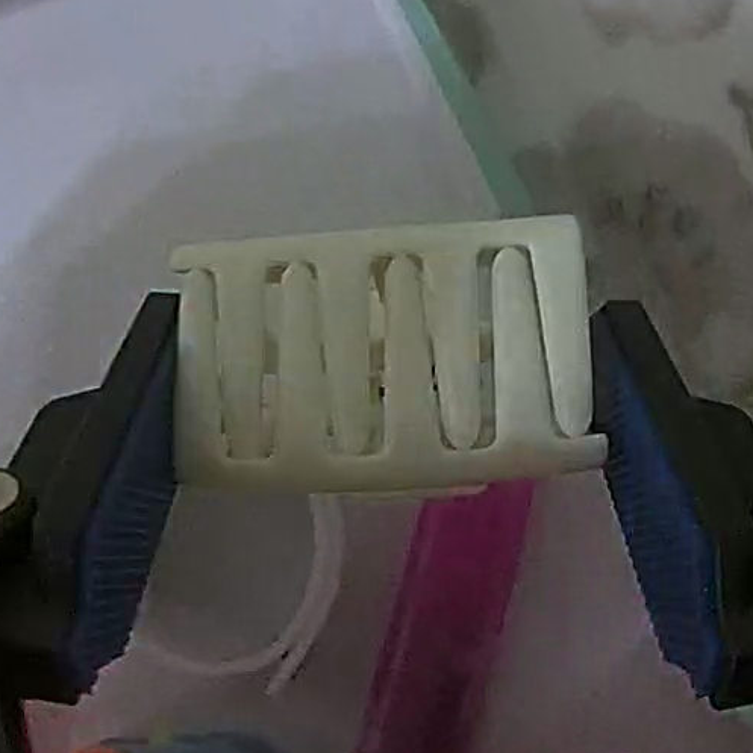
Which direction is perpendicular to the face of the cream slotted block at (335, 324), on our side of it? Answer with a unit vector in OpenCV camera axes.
(-0.19, -0.14, -0.97)
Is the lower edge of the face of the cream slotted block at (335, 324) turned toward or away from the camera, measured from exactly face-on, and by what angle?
11 degrees toward
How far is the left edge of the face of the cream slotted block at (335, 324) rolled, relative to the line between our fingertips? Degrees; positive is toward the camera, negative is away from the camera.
-11
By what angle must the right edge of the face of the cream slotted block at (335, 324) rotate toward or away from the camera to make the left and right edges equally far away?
turn it 14 degrees away from the camera
